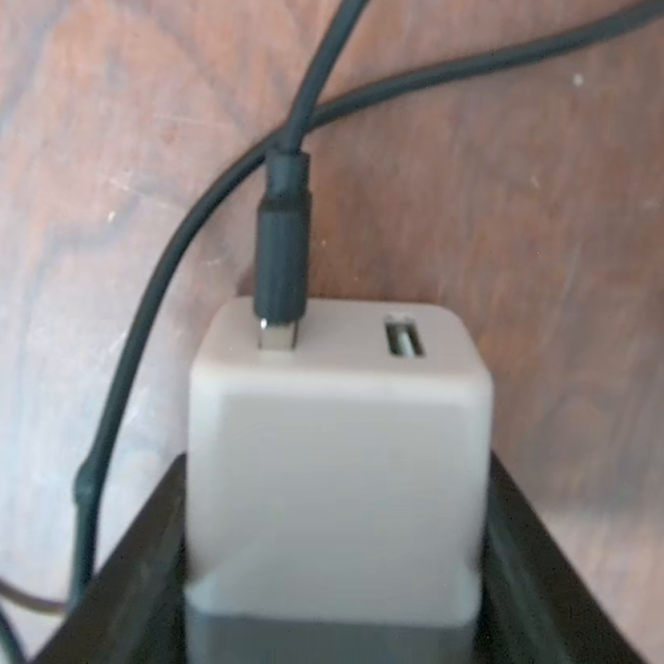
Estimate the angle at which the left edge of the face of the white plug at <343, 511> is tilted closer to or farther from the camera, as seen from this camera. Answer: 1° closer
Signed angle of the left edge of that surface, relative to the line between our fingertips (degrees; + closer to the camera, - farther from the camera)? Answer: 1
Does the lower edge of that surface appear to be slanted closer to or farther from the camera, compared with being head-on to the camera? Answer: farther
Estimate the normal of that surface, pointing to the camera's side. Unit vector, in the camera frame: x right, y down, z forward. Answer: (-0.01, 0.33, -0.95)
